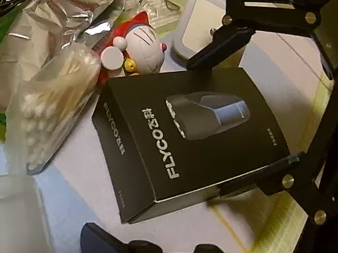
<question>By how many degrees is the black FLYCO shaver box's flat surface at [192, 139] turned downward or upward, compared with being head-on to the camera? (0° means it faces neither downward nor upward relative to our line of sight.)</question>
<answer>32 deg upward.</answer>
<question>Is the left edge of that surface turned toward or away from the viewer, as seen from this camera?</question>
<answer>Toward the viewer.</answer>
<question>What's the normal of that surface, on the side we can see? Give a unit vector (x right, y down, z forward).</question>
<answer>x=0.36, y=-0.51, z=-0.78</answer>
